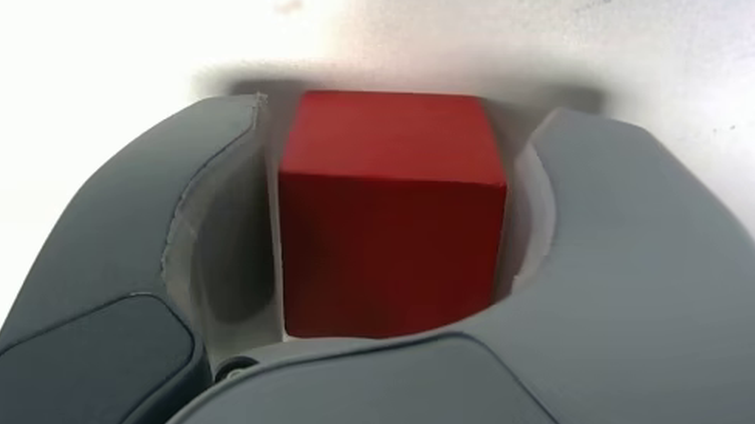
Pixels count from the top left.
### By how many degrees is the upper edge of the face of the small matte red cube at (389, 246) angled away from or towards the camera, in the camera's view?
Towards by 31 degrees

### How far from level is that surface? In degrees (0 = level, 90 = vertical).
5 degrees

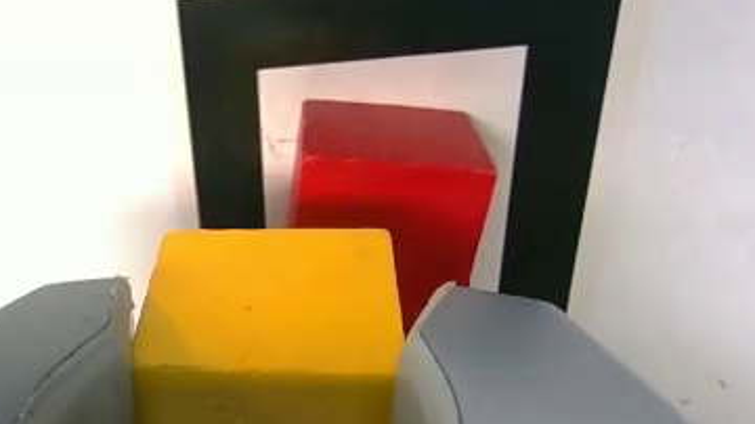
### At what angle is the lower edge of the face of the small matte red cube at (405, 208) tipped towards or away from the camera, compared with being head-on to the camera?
Away by 24 degrees

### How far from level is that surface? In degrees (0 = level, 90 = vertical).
2 degrees

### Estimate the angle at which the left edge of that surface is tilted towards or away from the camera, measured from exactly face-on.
Towards by 5 degrees

